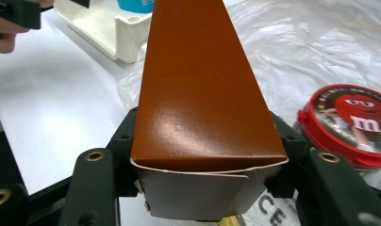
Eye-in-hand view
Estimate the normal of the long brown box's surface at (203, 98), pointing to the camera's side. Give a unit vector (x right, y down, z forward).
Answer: [0.04, -0.63, -0.77]
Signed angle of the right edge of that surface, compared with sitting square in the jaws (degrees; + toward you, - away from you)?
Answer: 0
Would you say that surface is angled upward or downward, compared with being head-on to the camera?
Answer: Upward
